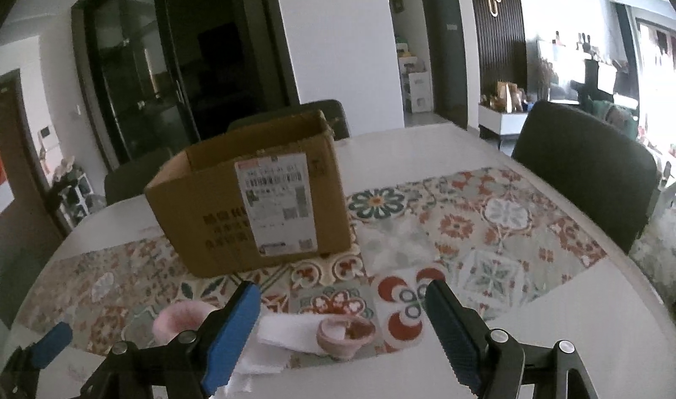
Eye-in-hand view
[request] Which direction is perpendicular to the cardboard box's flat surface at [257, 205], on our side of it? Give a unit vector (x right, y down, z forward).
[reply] [0.14, 0.51, -0.85]
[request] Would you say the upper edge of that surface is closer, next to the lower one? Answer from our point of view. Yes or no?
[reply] yes
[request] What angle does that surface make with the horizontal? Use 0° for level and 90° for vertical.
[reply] 89 degrees
